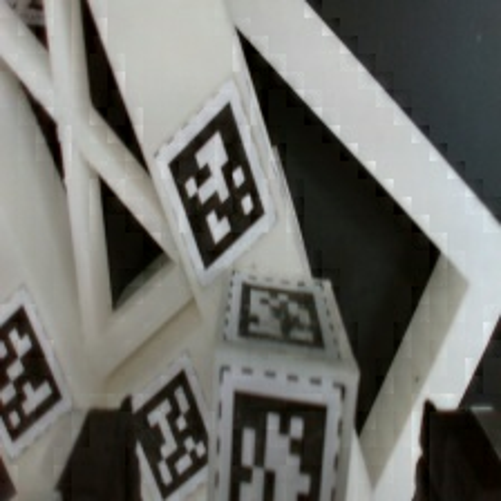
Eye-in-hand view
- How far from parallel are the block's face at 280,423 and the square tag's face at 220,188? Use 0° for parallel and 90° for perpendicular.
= 1°
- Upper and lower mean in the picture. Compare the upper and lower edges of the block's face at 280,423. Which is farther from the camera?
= The lower edge
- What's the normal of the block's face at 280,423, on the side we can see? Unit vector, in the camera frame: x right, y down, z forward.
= x=-0.04, y=0.29, z=-0.95
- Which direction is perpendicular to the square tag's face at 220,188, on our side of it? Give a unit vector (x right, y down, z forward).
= x=-0.03, y=0.29, z=-0.96
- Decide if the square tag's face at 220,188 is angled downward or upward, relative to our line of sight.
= Downward
